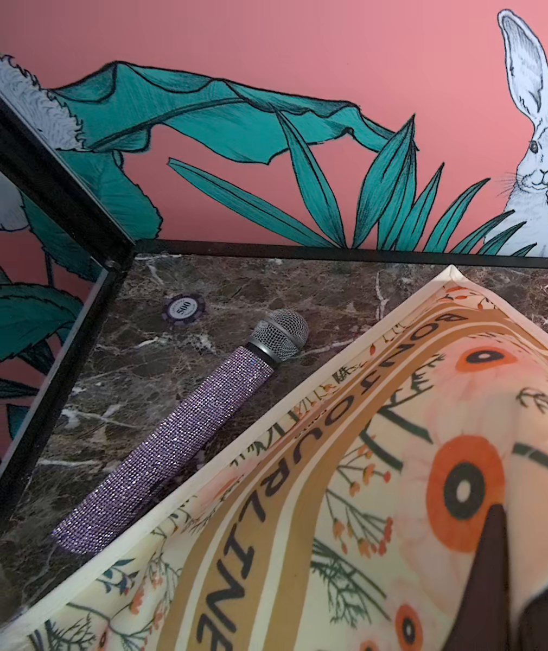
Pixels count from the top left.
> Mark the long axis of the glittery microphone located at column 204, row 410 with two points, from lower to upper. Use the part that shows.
column 68, row 550 and column 298, row 314
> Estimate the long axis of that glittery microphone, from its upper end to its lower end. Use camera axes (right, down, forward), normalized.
x=-0.66, y=0.74, z=-0.15
